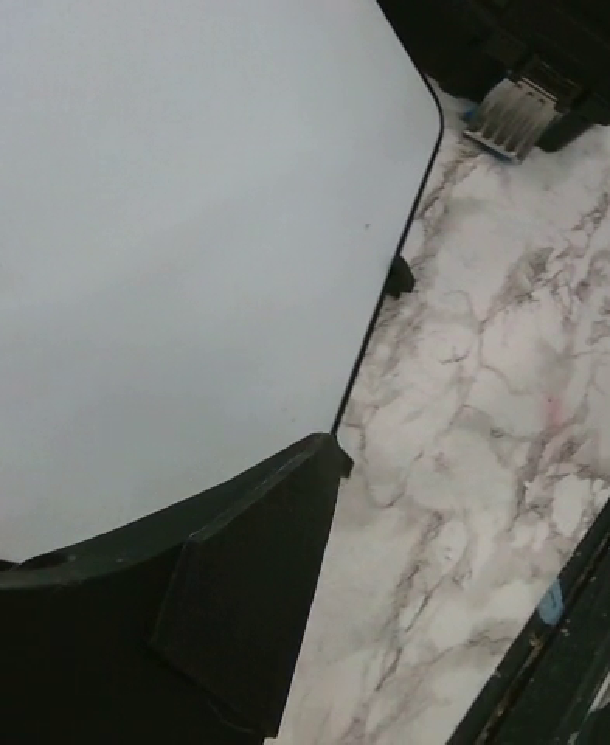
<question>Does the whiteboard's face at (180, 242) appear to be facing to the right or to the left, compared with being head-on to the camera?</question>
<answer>Right</answer>
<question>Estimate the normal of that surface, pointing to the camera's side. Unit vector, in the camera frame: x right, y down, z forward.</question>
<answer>[0.71, 0.00, -0.70]</answer>
